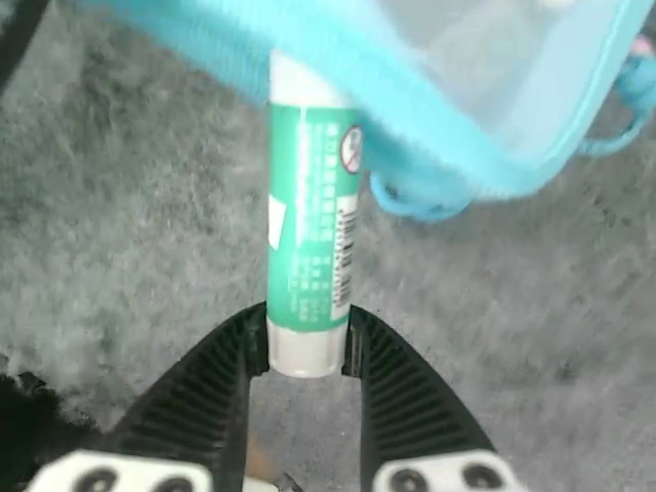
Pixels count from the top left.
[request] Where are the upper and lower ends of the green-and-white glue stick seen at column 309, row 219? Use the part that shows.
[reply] column 315, row 54 and column 304, row 377
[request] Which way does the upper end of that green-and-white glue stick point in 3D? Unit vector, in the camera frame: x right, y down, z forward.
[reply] [0.05, -0.91, -0.40]
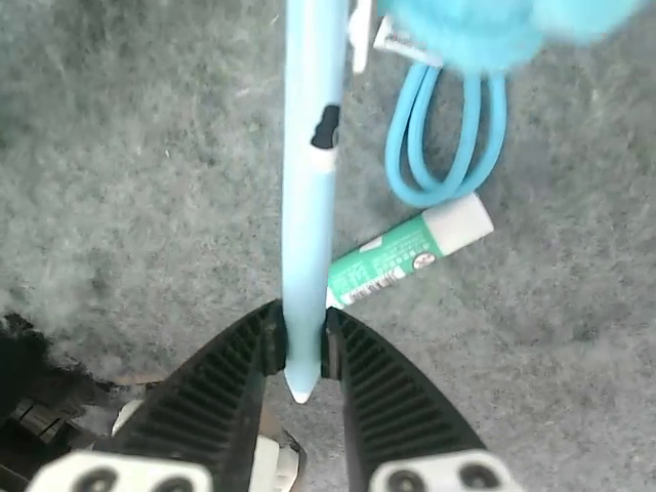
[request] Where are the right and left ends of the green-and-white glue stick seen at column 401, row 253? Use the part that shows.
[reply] column 485, row 209 and column 321, row 295
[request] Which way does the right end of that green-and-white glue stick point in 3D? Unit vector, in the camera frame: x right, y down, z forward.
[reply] [0.84, -0.47, -0.26]
